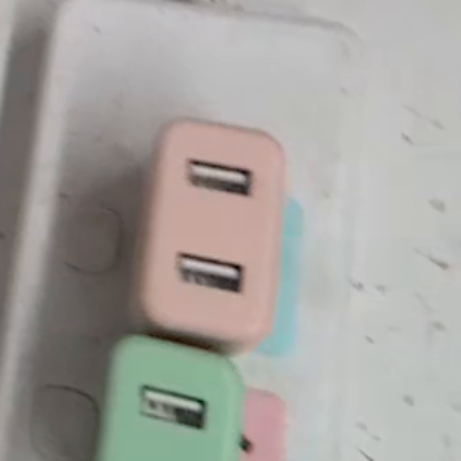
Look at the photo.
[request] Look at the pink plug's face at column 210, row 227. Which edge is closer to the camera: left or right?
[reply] Left
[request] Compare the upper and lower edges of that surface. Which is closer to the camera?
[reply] Lower
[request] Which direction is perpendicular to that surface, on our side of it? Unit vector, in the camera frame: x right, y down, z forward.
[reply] x=0.16, y=-0.18, z=-0.97
